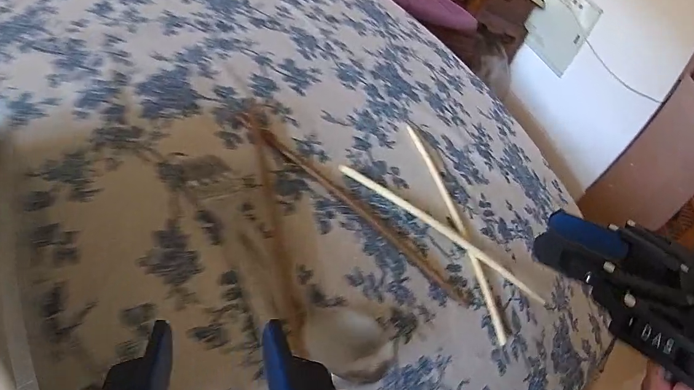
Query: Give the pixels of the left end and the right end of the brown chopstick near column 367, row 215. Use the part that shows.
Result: column 256, row 129 and column 470, row 309
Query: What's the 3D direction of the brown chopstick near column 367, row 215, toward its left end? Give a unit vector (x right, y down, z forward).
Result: (-0.78, -0.62, 0.08)
